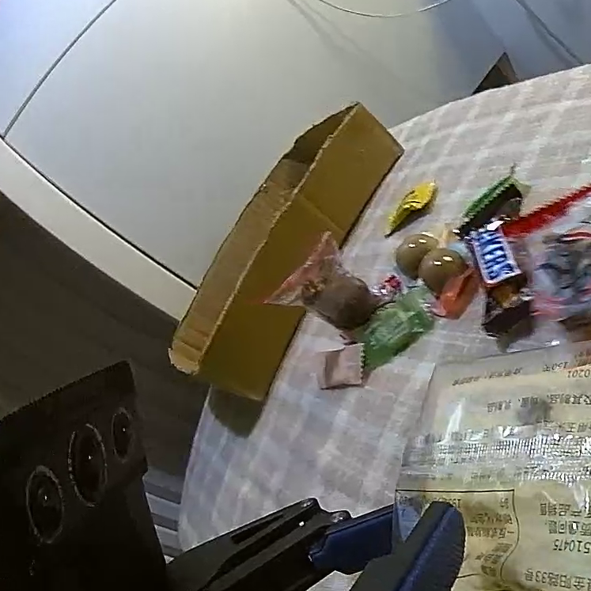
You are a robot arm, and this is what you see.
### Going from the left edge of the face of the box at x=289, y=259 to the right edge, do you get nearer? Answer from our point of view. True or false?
False.

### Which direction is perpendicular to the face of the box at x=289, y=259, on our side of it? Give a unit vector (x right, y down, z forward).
(0.44, 0.03, -0.90)

